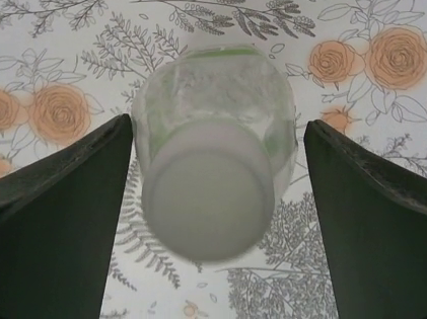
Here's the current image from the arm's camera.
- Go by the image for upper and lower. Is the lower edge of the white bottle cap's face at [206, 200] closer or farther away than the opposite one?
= Farther away.
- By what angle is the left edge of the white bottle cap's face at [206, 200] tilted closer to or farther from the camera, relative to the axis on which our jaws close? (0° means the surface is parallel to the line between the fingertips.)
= Farther by 2 deg.
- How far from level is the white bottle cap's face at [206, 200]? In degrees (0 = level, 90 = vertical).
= 6 deg.
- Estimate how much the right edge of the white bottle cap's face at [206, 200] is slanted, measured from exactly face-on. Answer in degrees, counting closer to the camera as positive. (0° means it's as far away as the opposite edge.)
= 4
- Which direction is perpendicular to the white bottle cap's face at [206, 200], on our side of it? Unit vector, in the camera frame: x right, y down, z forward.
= [-0.06, 0.24, -0.97]
